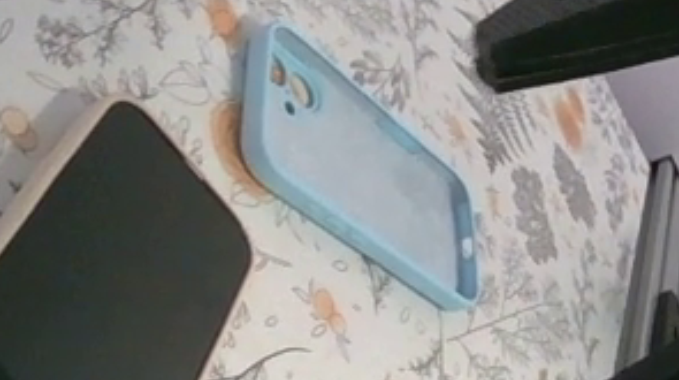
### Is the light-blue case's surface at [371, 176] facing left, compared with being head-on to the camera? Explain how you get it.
Normal (right, down, forward): x=0.80, y=-0.34, z=-0.50
Result: no

